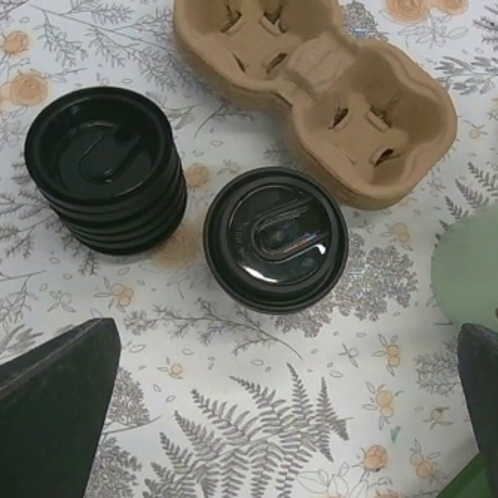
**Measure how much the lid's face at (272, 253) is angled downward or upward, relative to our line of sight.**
12° upward

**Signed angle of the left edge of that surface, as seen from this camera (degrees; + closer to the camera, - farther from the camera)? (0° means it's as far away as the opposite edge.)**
7

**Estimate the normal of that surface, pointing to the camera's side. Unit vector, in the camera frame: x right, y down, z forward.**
x=0.08, y=-0.21, z=-0.97

